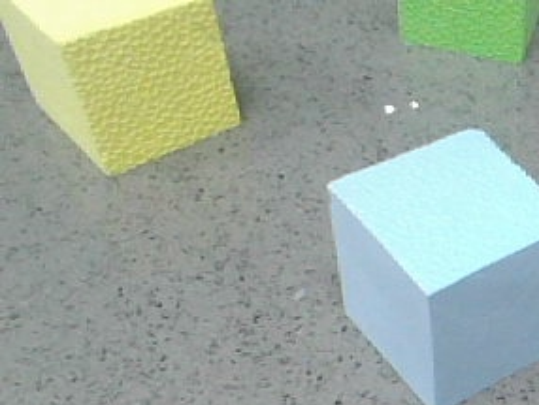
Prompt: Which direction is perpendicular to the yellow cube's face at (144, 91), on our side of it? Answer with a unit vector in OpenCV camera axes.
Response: (0.52, 0.50, -0.69)

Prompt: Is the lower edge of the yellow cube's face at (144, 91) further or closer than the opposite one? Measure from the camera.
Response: Further.

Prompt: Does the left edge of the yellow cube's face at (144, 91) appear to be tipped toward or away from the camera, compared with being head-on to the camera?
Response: Toward.

